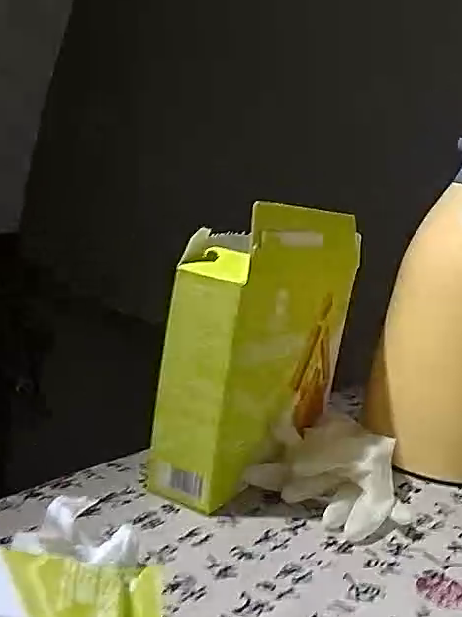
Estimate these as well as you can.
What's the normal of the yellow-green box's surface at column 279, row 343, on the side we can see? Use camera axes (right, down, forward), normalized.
x=0.87, y=0.20, z=-0.46

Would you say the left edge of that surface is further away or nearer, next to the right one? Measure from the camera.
Nearer.

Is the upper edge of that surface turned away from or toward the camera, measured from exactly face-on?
Toward.

